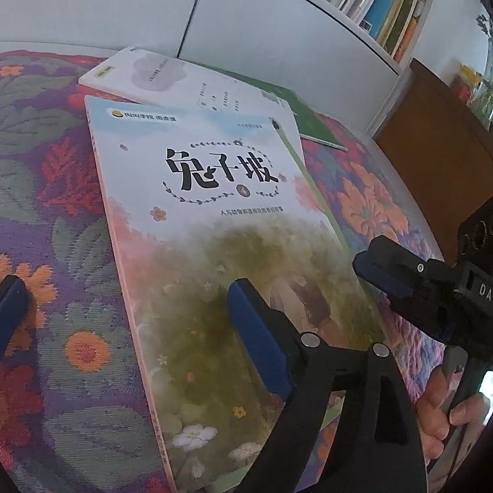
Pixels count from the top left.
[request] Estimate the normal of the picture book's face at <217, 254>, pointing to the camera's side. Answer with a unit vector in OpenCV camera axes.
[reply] [0.54, -0.49, -0.68]
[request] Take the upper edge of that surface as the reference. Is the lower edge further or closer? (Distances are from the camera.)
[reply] Closer
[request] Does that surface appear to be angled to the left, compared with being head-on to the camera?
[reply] No
